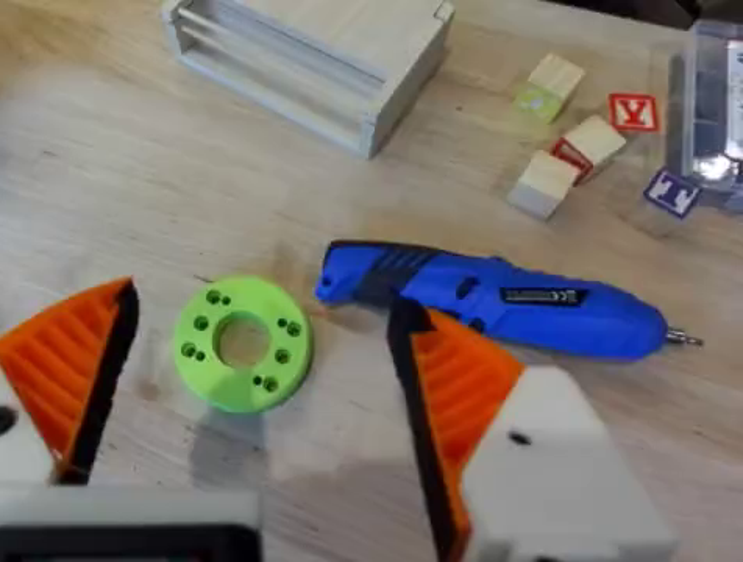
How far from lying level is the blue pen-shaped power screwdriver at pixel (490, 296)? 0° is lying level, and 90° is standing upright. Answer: 3°.
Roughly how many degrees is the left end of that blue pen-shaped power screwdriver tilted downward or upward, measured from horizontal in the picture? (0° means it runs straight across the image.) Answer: Up by 14°.
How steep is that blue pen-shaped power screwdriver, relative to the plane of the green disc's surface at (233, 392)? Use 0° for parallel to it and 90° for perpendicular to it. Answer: 4°.
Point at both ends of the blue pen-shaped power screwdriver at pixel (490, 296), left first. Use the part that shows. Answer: (324, 255) and (700, 349)
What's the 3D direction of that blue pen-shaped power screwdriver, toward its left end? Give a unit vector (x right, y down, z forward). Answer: [-0.97, -0.25, 0.04]
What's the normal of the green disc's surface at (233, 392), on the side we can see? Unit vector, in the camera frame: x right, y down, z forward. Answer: [0.11, -0.32, -0.94]
